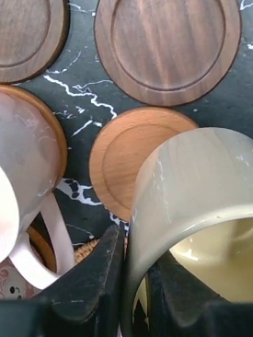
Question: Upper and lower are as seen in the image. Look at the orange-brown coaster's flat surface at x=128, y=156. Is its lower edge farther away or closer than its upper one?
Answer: farther away

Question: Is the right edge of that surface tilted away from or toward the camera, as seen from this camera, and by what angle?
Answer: 7 degrees toward

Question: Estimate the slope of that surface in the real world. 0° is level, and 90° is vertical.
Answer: 3 degrees

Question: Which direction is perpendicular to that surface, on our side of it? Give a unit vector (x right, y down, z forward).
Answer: [-0.12, 0.36, -0.93]

